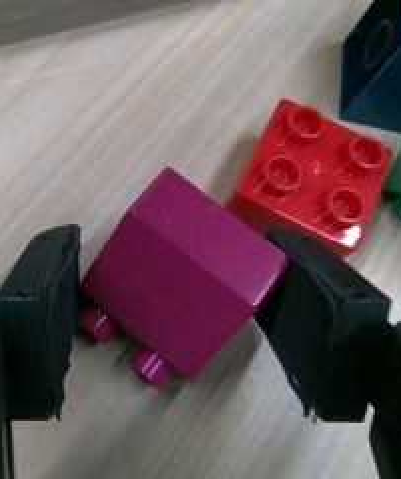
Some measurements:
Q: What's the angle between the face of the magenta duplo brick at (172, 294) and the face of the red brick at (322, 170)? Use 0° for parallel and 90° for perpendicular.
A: 40°
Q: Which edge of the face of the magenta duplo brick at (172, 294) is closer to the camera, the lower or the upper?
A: the upper edge
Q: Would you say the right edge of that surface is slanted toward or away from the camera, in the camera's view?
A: toward the camera
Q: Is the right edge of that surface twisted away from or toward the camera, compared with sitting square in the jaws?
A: toward the camera
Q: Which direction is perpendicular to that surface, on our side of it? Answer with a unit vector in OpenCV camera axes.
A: [-0.24, 0.22, -0.95]
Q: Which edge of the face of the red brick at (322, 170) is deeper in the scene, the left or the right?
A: the right edge
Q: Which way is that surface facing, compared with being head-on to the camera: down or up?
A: up
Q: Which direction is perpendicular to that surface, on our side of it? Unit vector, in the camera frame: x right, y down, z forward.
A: [0.20, -0.31, -0.93]
